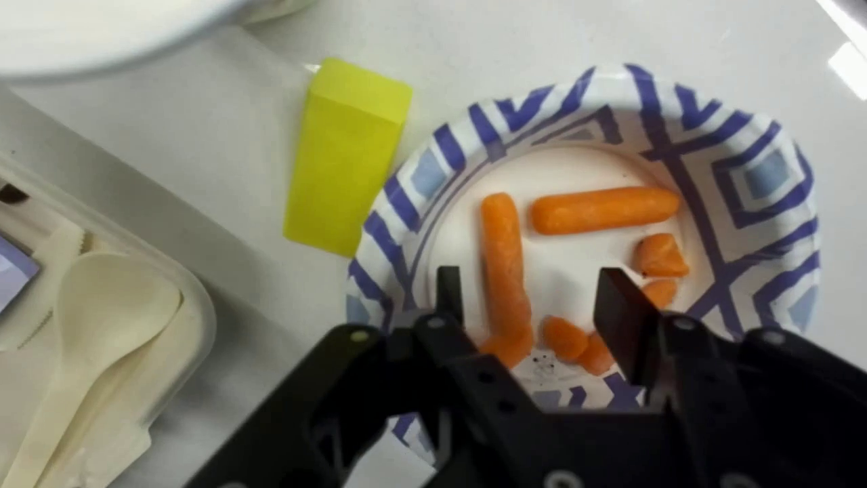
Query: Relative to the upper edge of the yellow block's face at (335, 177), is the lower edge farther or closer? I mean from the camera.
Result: Farther
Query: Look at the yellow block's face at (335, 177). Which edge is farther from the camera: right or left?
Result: Left
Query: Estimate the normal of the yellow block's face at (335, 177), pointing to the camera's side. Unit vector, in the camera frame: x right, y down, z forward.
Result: (-0.09, 0.50, -0.86)
